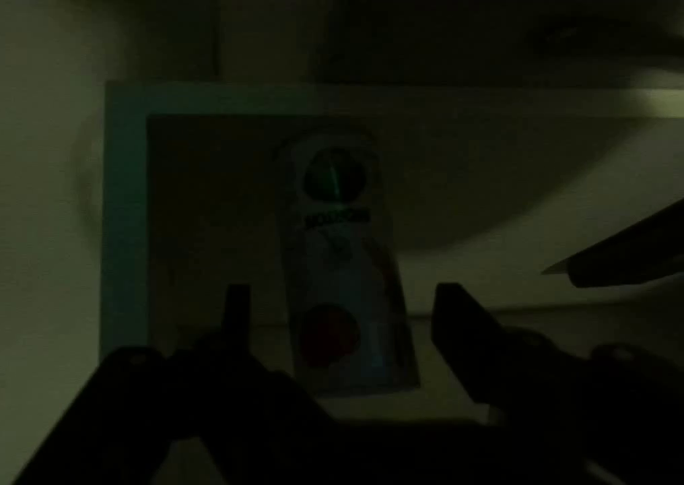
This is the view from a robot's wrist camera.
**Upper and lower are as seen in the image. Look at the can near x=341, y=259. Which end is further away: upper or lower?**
upper

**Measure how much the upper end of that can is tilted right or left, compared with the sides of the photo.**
6° left

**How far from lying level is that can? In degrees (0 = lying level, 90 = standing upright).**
86°

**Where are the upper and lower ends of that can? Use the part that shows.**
x=327, y=128 and x=355, y=394

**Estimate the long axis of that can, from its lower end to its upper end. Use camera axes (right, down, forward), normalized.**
x=-0.10, y=-0.94, z=0.32

